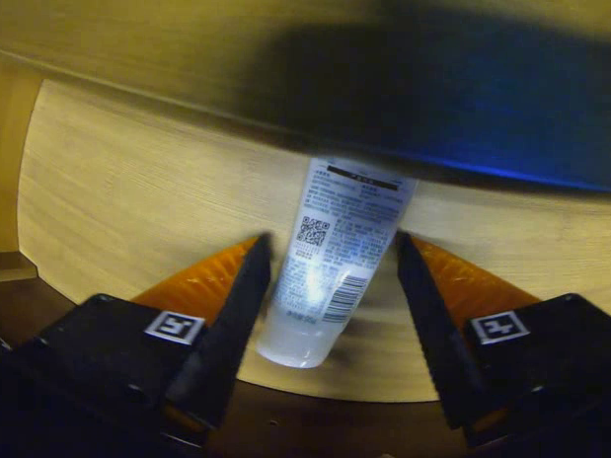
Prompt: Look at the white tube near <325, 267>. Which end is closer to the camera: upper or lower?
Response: Upper.

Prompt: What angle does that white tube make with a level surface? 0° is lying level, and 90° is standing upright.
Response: 5°.

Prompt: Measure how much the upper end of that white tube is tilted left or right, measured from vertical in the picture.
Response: Right by 17°.

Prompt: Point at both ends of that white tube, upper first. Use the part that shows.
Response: <356, 162> and <292, 368>

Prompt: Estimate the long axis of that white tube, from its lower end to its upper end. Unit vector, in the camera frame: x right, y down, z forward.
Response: [0.22, -0.92, -0.33]

